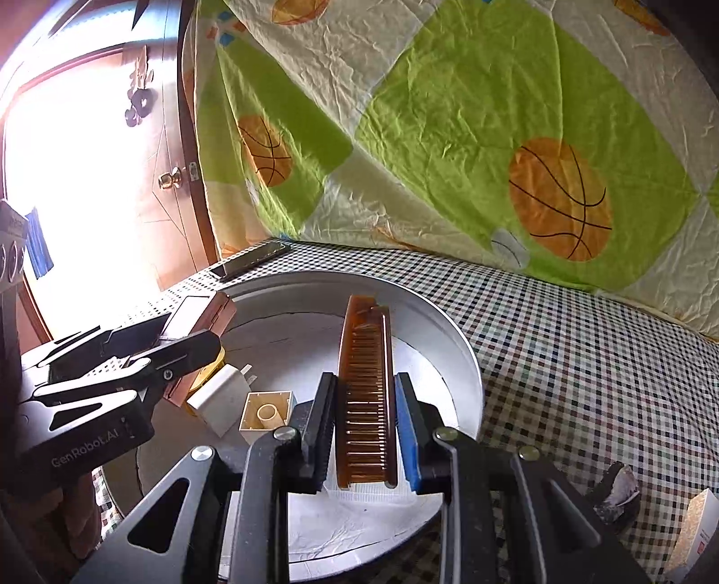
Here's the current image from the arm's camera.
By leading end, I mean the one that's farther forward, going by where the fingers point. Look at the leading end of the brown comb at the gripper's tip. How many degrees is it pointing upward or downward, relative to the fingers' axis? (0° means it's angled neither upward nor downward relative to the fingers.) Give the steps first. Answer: Ends: upper x=366, y=295; lower x=366, y=488
Axis, lower to upper (right, down, forward): x=0.01, y=-0.72, z=0.69
Fingers: x=0.01, y=-0.19, z=0.98
Result: upward by 35 deg
